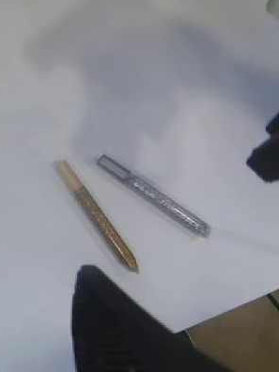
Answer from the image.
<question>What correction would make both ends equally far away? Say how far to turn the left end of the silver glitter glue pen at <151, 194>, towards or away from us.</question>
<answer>turn it 12 degrees away from us</answer>
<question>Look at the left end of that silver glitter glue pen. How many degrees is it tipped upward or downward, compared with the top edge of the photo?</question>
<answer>35 degrees up</answer>
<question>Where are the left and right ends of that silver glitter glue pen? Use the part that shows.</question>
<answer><99, 157> and <209, 235></answer>
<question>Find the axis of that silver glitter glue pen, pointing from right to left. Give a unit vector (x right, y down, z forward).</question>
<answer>[-0.79, -0.59, -0.18]</answer>
